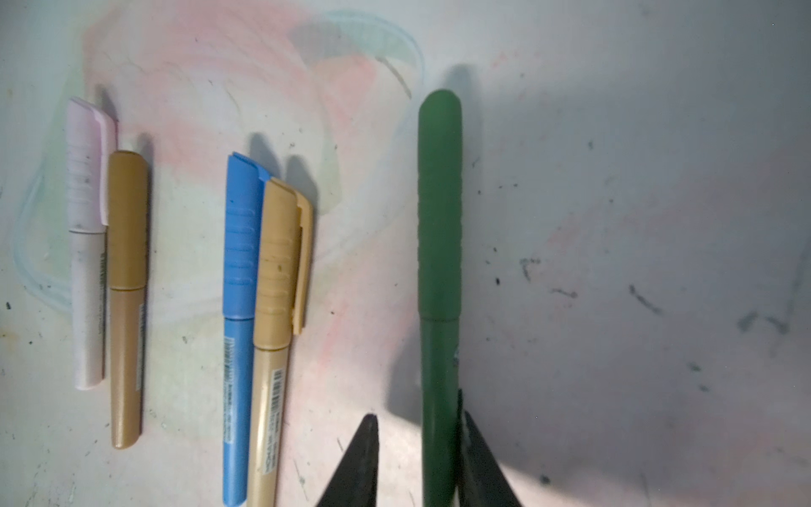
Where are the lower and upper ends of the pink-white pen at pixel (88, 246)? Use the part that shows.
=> (88, 389) and (87, 100)
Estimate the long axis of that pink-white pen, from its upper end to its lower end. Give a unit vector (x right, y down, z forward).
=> (-0.21, 0.97, 0.15)
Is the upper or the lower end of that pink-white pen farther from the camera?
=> the lower end
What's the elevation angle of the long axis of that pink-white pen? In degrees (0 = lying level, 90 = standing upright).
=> 2°
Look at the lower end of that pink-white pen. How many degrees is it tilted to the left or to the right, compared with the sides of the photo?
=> 0°
